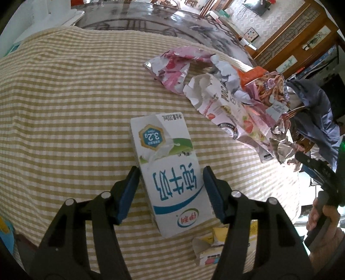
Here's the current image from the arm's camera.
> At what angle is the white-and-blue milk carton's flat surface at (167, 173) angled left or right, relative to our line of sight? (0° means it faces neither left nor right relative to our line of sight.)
15° right
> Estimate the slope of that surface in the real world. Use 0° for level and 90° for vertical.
3°
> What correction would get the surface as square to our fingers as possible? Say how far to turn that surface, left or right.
turn it 19° left
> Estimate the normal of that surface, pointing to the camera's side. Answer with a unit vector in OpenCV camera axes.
x=0.30, y=-0.27, z=-0.92
